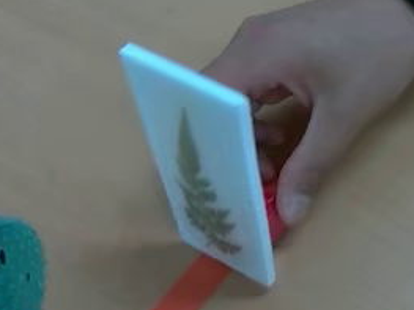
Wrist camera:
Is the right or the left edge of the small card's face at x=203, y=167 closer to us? The right edge
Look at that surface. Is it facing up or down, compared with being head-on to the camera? Down
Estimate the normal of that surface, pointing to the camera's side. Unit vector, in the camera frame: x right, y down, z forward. (-0.62, 0.60, -0.50)
